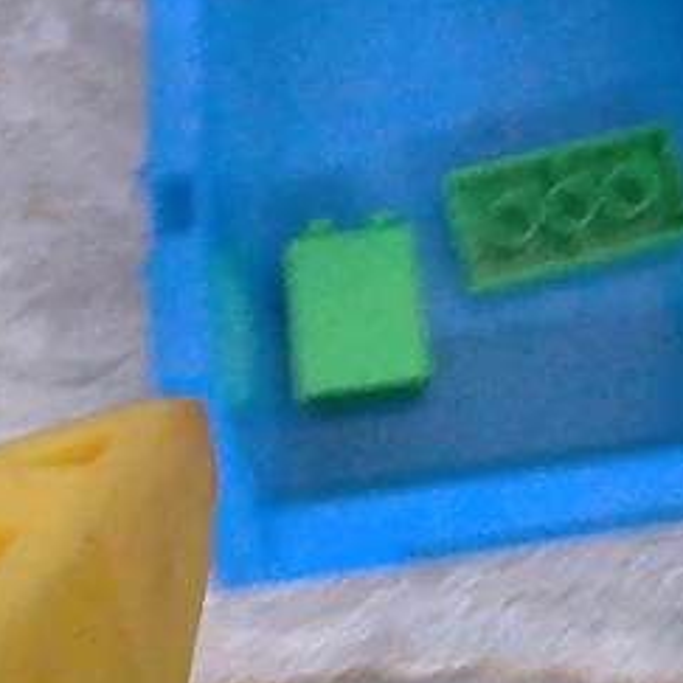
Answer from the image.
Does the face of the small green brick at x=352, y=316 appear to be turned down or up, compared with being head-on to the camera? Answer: Up
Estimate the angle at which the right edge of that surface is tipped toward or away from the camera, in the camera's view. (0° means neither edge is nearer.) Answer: Toward by 3 deg
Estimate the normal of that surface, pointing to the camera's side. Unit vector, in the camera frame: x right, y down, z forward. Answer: [-0.07, -0.14, -0.99]
